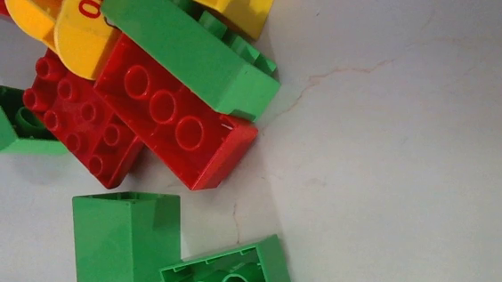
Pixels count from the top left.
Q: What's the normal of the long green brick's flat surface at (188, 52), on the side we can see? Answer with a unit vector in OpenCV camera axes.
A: [-0.42, -0.08, -0.91]
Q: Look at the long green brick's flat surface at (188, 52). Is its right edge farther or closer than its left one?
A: closer
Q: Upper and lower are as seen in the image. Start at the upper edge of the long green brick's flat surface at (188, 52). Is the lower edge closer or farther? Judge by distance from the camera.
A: closer
